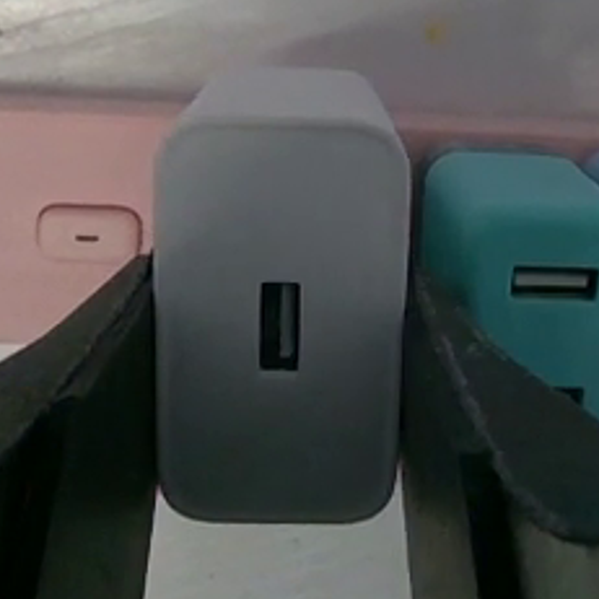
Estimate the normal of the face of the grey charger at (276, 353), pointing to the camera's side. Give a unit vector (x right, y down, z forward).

x=0.01, y=0.35, z=-0.94

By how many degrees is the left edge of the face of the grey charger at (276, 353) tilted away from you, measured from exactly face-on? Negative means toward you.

1

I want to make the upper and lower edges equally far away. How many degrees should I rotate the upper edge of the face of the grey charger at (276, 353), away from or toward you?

turn it away from me by 24°

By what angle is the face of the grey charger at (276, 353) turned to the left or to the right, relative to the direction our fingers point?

to the right by 3°

